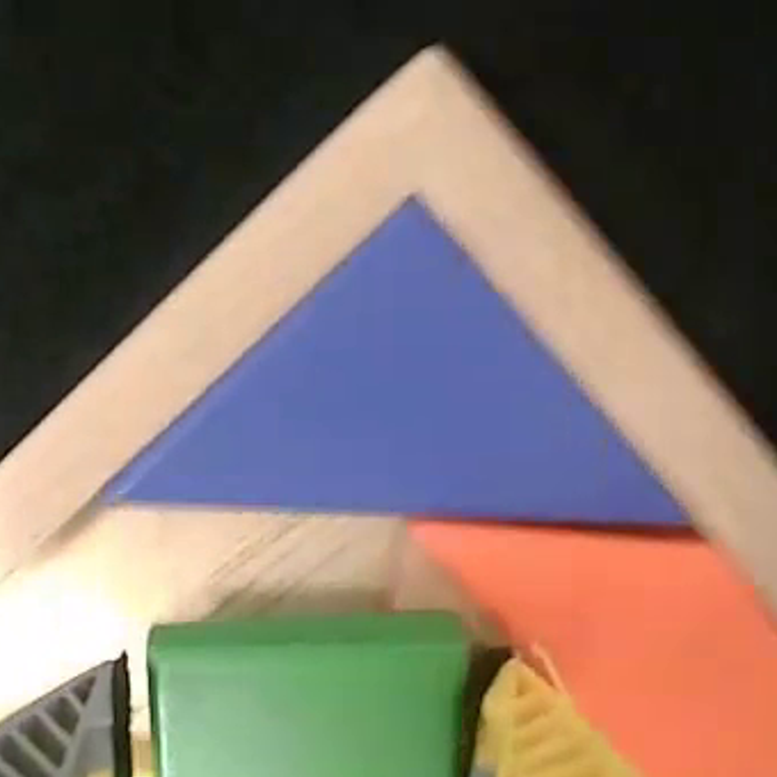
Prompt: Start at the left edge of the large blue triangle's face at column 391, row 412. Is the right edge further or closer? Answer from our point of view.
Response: Further.

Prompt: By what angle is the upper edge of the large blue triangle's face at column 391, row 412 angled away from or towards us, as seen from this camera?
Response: Towards us by 19 degrees.

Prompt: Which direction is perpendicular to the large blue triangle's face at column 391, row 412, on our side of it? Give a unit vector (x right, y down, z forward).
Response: x=0.13, y=0.31, z=-0.94

